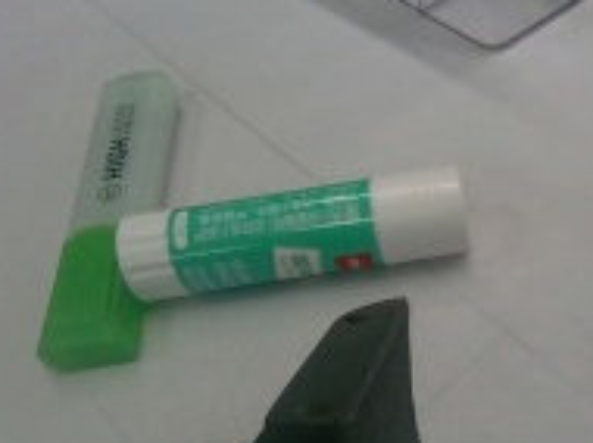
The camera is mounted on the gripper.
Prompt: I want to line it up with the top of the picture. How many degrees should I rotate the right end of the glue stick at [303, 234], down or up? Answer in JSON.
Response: {"turn": "down", "degrees": 9}

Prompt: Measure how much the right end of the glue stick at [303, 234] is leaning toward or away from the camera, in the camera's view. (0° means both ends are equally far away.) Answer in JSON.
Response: {"direction": "toward", "degrees": 13}

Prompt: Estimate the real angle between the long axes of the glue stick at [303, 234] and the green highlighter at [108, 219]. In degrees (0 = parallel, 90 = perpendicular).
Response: 90 degrees

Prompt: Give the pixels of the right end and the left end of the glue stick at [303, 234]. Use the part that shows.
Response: [464, 208] and [119, 263]

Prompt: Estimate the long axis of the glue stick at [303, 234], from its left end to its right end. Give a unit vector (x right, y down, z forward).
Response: x=0.96, y=-0.18, z=-0.22

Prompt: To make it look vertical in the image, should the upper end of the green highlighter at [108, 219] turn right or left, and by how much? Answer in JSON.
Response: {"turn": "left", "degrees": 13}

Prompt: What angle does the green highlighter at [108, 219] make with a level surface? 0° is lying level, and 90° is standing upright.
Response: 0 degrees

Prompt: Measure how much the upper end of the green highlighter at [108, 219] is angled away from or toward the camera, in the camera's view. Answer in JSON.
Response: {"direction": "away", "degrees": 43}

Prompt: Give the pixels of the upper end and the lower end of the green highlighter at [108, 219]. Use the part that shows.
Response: [144, 67] and [73, 371]

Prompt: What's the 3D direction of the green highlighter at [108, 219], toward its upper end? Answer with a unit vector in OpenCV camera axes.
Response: x=0.03, y=-0.73, z=0.69

